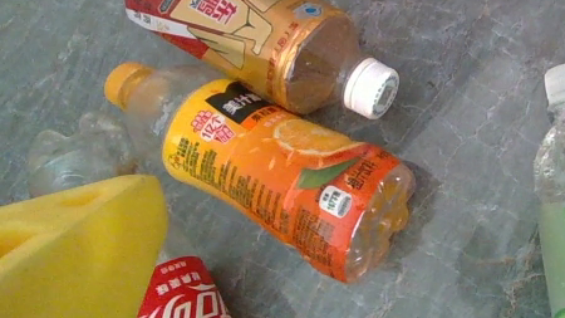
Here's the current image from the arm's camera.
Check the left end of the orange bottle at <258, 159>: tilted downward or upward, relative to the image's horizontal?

upward

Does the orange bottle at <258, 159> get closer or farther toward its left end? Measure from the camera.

farther

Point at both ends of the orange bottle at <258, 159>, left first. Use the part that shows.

<114, 69> and <395, 244>

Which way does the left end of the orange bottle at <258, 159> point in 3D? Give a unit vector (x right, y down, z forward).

[-0.72, -0.44, 0.53]

